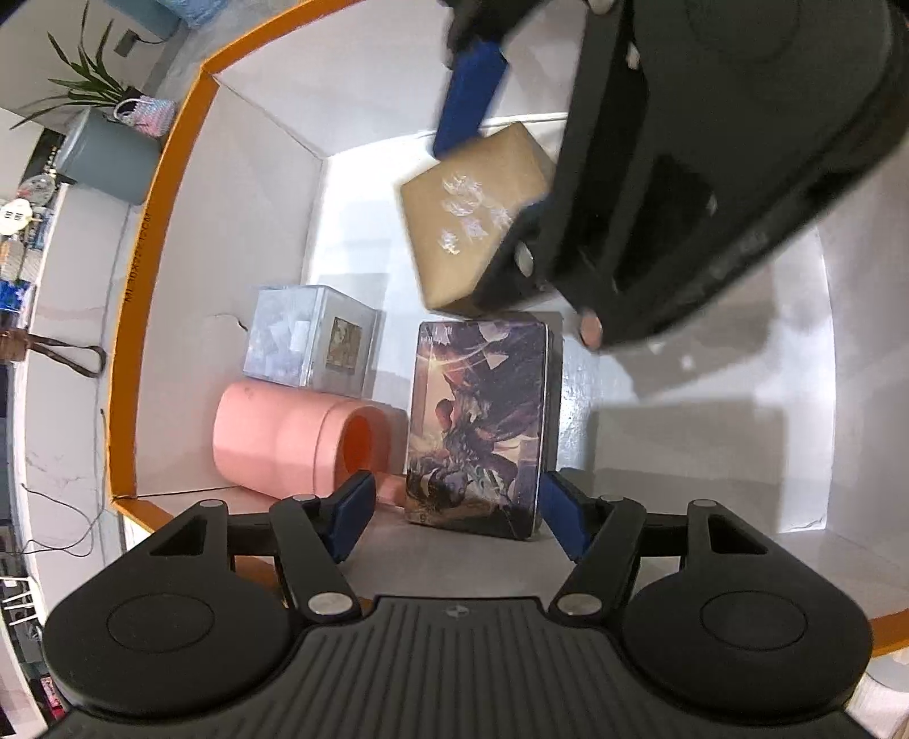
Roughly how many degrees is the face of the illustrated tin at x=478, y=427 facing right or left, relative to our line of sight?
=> 18° left
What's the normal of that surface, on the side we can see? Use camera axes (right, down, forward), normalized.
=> x=-0.36, y=-0.13, z=-0.92
